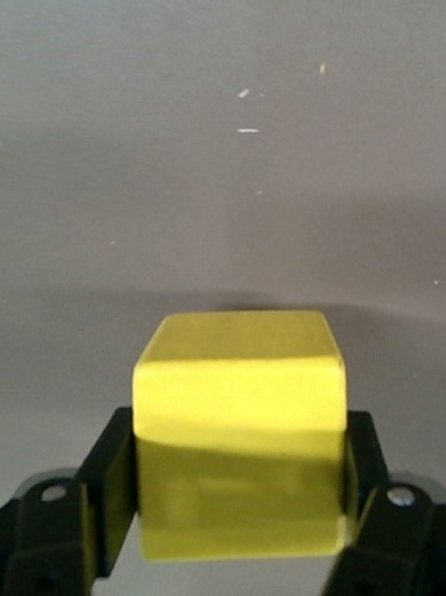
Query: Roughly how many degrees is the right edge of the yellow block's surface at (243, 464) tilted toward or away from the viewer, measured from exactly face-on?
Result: 2° toward.
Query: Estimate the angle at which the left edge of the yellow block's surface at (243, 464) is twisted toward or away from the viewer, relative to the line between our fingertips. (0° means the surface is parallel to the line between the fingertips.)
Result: 2° toward.
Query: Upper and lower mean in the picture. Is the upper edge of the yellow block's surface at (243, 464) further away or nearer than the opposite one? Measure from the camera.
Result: Nearer.
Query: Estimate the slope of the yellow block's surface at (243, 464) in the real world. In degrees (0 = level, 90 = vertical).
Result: 11°.
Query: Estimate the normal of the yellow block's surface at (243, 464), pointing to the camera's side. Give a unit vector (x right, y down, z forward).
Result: (-0.06, 0.18, -0.98)
